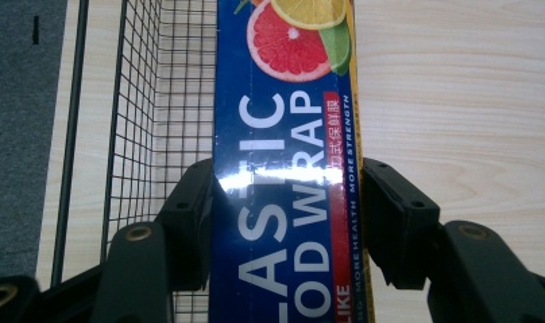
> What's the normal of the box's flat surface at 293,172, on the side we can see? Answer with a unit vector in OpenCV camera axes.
x=0.03, y=-0.22, z=-0.98
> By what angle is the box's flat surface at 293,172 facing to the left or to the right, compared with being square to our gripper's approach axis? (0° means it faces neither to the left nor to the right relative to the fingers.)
1 degree left.
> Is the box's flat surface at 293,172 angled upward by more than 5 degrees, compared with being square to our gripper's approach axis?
Yes.
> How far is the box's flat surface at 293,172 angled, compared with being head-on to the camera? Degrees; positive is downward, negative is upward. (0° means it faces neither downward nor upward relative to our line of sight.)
-10
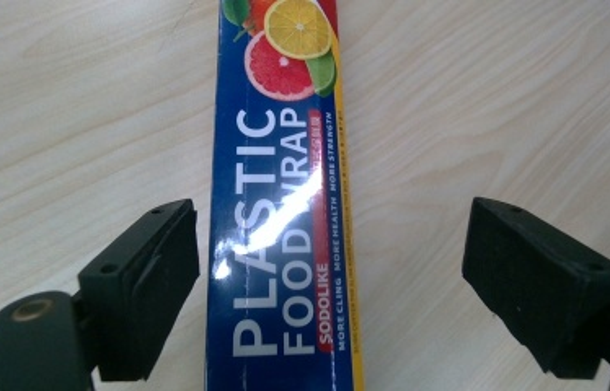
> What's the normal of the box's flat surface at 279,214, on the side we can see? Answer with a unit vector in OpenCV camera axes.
x=0.14, y=-0.28, z=-0.95
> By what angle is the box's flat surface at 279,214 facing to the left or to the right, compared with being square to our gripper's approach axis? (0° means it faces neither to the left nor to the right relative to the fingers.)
8 degrees right.
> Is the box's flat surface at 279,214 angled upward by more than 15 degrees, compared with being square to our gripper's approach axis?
Yes.
